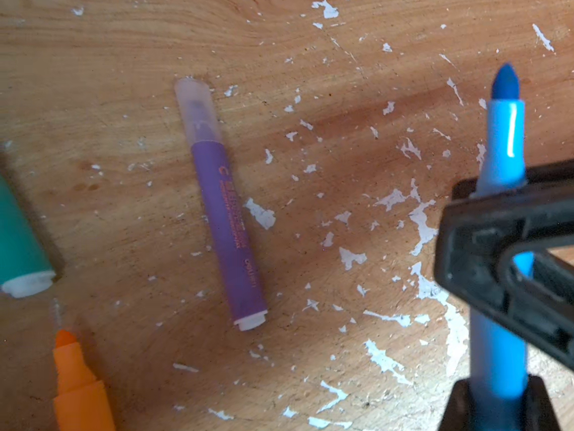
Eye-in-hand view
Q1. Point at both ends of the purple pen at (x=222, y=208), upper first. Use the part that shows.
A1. (x=189, y=77) and (x=253, y=328)

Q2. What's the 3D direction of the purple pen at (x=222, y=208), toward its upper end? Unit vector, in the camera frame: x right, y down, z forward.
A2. [-0.24, -0.94, 0.22]

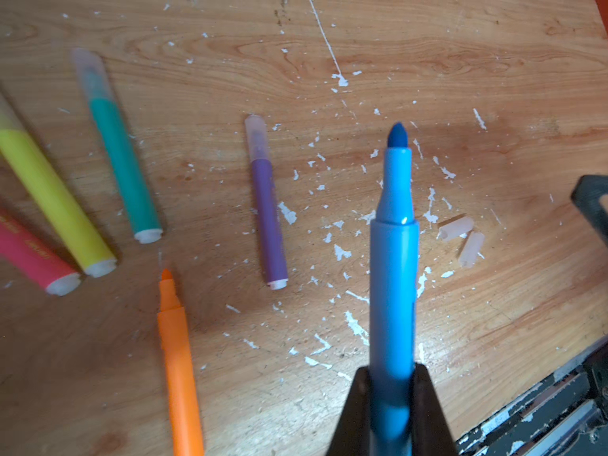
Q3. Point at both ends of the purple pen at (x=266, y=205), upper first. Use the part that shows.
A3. (x=254, y=114) and (x=277, y=289)

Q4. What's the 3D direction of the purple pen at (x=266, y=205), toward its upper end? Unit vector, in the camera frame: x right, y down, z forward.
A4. [-0.15, -0.97, 0.18]

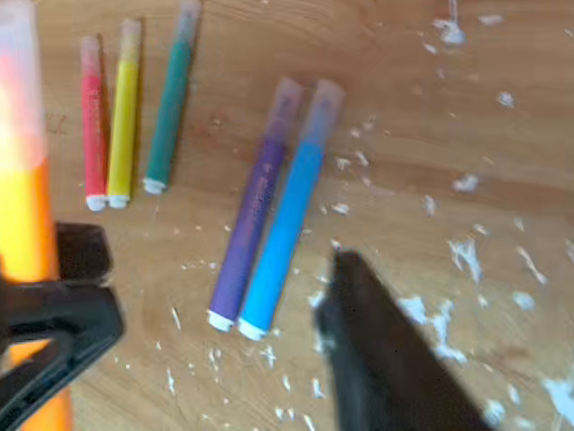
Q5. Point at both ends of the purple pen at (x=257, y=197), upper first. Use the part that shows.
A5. (x=292, y=80) and (x=217, y=329)

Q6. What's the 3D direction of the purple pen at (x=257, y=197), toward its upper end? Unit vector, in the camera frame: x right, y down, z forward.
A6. [0.33, -0.94, 0.12]

